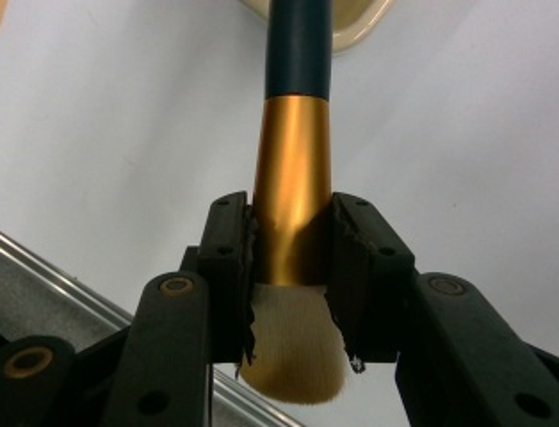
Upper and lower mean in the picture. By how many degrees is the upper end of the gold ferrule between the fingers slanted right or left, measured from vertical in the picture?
2° right
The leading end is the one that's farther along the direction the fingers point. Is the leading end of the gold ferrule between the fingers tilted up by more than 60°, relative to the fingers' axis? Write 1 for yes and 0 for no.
1
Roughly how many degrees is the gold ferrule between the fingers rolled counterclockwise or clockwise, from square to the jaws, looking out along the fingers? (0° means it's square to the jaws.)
3° clockwise
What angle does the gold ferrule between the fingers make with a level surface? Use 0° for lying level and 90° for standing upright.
24°
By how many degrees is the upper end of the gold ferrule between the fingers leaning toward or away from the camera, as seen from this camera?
8° away from the camera
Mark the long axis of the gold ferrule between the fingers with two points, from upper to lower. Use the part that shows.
[296, 96] and [289, 285]
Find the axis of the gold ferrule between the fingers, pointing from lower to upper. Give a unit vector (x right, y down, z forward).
[0.04, -1.00, 0.07]
